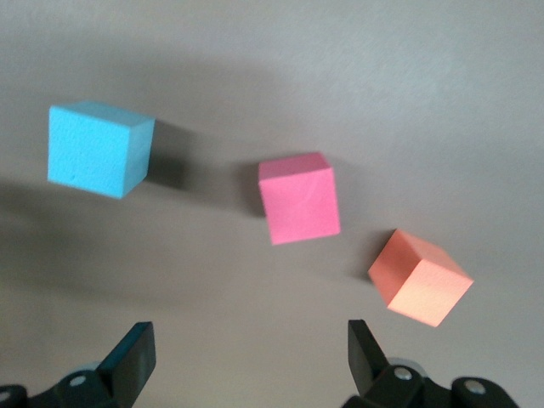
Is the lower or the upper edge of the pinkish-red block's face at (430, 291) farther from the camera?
The lower edge
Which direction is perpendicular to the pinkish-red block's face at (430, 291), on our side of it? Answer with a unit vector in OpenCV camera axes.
x=0.01, y=0.35, z=-0.94
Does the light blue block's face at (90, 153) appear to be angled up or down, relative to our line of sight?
Down
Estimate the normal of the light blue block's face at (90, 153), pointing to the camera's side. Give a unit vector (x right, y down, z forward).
x=0.01, y=0.36, z=-0.93
